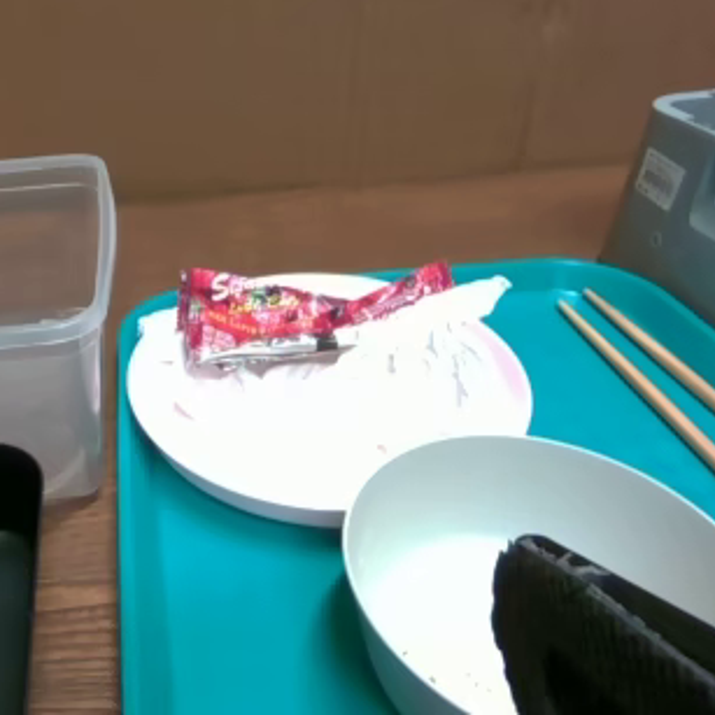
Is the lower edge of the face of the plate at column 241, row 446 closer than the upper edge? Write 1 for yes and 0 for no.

1

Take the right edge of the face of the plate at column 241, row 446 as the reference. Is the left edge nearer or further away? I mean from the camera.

Nearer.

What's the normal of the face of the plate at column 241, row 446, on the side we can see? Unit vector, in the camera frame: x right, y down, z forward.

[0.24, -0.85, -0.47]

